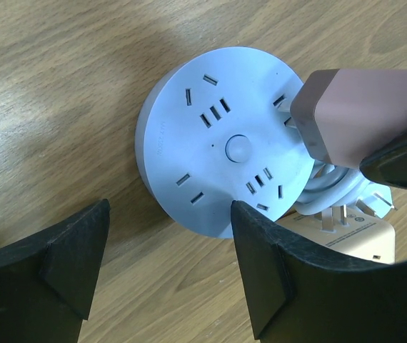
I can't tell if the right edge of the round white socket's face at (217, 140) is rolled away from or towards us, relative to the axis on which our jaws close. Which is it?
Away from us
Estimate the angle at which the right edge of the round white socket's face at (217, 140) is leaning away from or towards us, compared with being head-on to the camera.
23° away from us
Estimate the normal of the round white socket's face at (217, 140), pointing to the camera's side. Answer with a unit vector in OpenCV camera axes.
[0.34, 0.18, -0.92]
